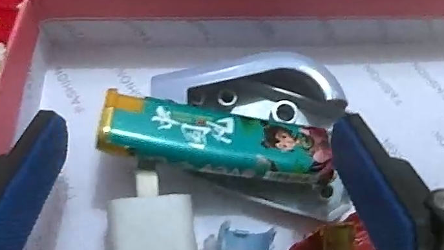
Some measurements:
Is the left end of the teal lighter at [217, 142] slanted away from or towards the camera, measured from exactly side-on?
Towards
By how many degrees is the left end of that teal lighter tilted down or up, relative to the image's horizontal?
Up by 12°
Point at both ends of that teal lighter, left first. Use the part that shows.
[101, 114] and [334, 163]
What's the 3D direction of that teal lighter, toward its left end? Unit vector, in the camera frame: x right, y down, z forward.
(-0.95, -0.22, -0.21)
